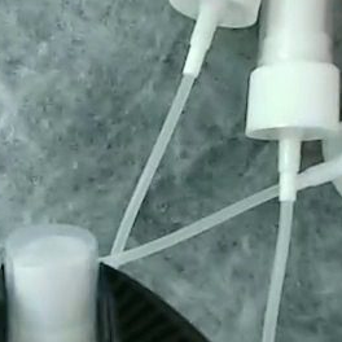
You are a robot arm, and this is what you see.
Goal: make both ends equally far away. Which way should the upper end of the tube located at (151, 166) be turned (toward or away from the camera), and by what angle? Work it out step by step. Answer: Ends: upper (191, 75); lower (112, 253)
Axis, lower to upper (right, down, forward): [0.40, -0.91, 0.09]
Result: Turn it toward the camera by 5 degrees
